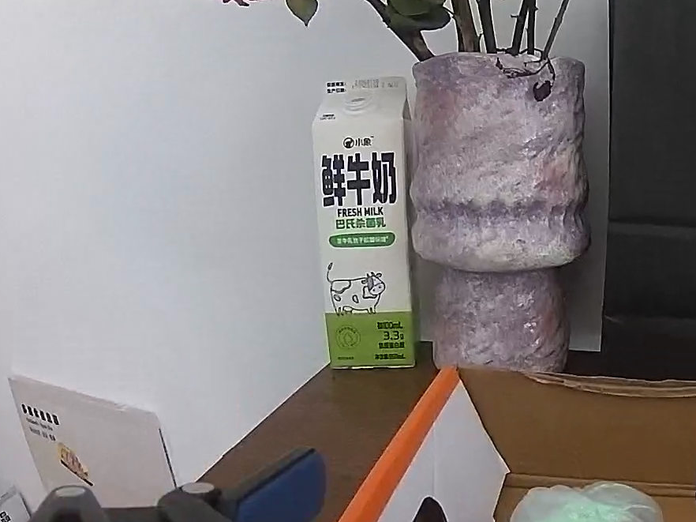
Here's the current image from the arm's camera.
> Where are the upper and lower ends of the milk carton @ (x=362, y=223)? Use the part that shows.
(x=359, y=78) and (x=372, y=368)
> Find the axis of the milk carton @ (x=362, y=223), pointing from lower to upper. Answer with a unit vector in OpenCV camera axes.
x=-0.07, y=-0.98, z=-0.19
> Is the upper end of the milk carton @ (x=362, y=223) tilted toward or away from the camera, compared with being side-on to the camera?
Toward
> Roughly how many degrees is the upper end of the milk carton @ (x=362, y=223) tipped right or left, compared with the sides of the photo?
3 deg left
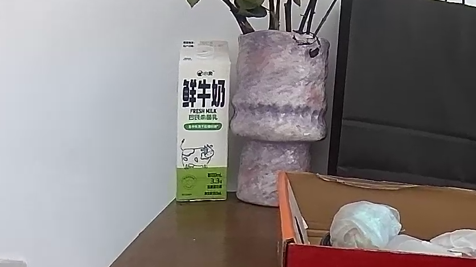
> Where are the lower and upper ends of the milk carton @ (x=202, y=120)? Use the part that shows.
(x=201, y=200) and (x=206, y=40)
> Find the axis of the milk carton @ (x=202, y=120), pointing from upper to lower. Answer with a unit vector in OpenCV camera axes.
x=-0.03, y=1.00, z=0.06
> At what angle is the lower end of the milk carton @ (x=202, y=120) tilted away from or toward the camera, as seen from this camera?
2 deg away
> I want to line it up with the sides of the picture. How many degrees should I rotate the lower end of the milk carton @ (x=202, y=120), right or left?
Turn it 2 deg right
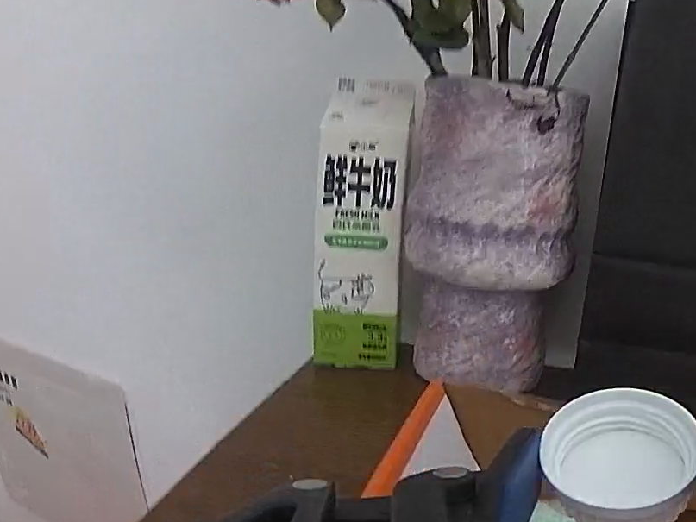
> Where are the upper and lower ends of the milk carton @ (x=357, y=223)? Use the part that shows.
(x=374, y=80) and (x=350, y=367)
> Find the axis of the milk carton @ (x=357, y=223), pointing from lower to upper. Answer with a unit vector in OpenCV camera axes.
x=0.06, y=-0.97, z=-0.25
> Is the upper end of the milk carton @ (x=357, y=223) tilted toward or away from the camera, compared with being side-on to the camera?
Toward
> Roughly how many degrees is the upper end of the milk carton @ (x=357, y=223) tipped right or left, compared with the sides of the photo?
5 deg right
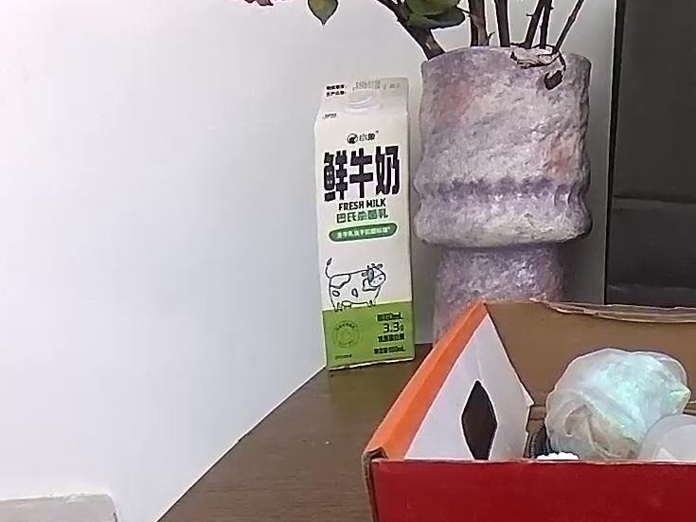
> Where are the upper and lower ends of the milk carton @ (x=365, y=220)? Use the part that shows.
(x=371, y=78) and (x=366, y=364)
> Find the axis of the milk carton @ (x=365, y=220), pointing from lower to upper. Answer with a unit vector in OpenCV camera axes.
x=-0.04, y=-1.00, z=-0.08
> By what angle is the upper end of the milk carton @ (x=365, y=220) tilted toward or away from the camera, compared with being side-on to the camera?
2 deg toward
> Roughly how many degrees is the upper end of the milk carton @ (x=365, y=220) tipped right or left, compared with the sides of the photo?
1 deg right
